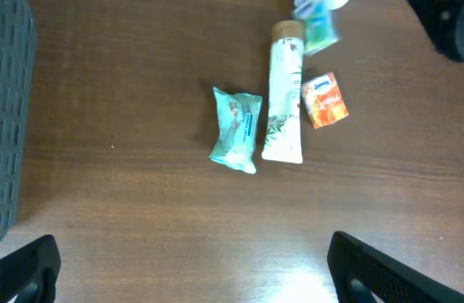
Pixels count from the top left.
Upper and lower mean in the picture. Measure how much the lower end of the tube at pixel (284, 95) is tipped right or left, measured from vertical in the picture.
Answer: 2° left
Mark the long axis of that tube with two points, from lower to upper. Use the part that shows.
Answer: (282, 162) and (286, 21)
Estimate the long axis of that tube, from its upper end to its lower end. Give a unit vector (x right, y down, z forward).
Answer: [-0.04, 1.00, -0.05]
